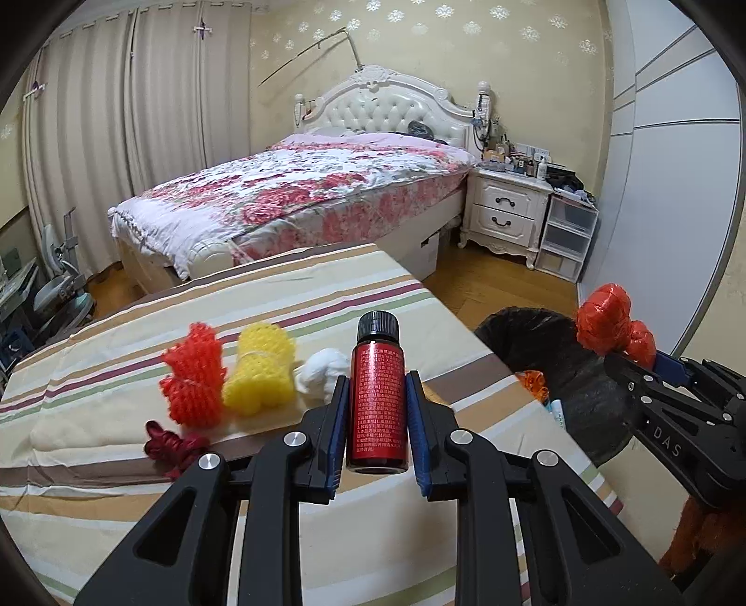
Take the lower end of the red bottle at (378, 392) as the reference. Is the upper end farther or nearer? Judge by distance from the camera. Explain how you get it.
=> Ends: upper (381, 310); lower (376, 474)
Axis, lower to upper (right, down, forward): x=0.04, y=-0.75, z=0.66
Result: Farther.
